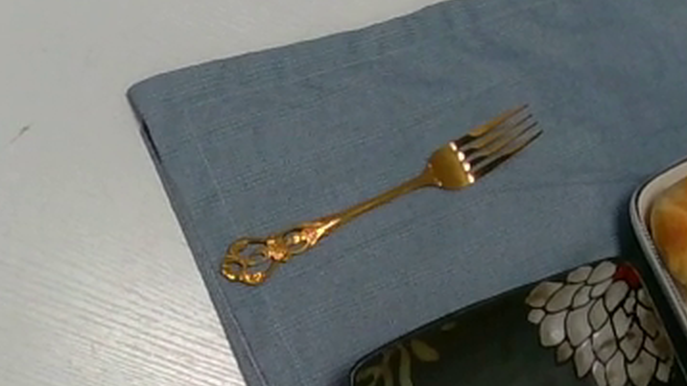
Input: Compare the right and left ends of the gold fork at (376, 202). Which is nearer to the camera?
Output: left
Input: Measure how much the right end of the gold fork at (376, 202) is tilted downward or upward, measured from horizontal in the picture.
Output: 25° up
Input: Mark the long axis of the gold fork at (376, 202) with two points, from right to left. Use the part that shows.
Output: (539, 126) and (223, 273)
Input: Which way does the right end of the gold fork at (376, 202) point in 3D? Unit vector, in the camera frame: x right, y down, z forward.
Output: [0.83, -0.37, 0.43]
